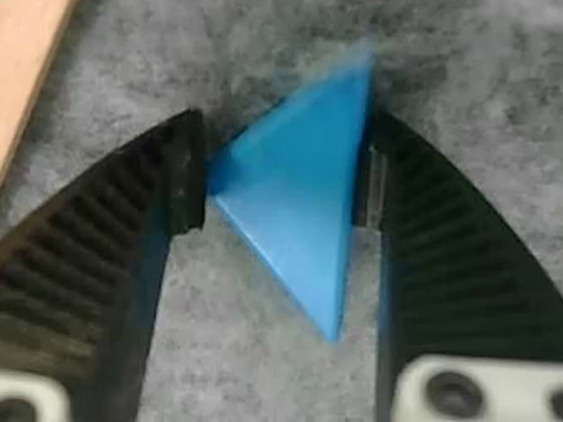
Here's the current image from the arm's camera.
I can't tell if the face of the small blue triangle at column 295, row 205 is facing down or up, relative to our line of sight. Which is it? down
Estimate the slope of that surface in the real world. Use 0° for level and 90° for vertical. 23°
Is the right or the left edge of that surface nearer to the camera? right
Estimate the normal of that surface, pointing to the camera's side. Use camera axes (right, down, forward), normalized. x=-0.15, y=0.30, z=-0.94
